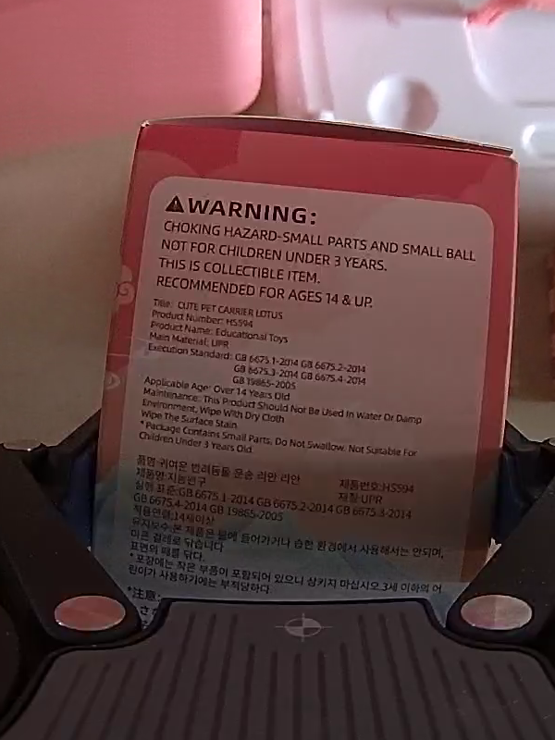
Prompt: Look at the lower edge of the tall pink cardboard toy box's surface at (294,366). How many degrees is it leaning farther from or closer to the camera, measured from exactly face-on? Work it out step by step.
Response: Normal (right, down, forward): (-0.02, 0.06, -1.00)
Result: farther by 3 deg

